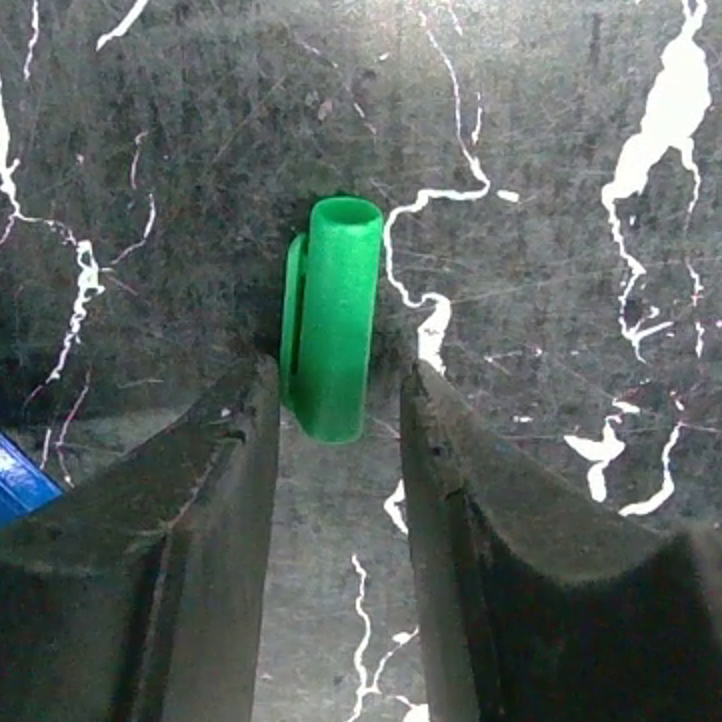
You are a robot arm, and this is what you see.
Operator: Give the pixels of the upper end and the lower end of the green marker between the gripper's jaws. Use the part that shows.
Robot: (x=342, y=196) and (x=317, y=441)
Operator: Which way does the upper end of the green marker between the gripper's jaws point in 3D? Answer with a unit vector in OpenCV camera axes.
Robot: (0.10, -0.84, -0.53)
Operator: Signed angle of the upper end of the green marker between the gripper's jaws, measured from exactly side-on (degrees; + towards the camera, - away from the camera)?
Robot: 30
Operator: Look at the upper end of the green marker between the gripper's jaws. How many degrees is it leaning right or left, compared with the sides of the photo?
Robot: Right by 6°
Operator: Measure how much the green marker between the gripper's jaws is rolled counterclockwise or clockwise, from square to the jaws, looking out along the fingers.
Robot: Clockwise by 6°
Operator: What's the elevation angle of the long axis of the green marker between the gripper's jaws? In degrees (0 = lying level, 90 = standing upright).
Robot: 4°
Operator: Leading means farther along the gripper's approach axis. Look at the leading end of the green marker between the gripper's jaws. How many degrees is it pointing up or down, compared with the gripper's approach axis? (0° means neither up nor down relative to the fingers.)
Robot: Up by 66°
